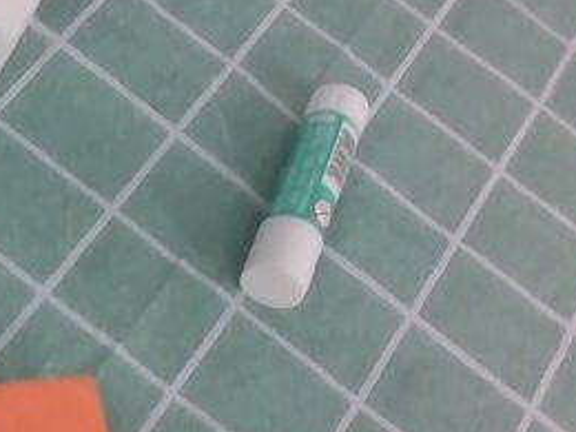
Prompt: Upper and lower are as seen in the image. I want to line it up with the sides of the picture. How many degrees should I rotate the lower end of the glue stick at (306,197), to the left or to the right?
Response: turn it 20 degrees right

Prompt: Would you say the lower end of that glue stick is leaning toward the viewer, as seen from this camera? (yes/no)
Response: yes

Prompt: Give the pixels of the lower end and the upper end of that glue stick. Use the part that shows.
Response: (267,305) and (347,86)

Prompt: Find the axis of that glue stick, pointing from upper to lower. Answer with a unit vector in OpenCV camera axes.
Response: [-0.25, 0.71, -0.66]

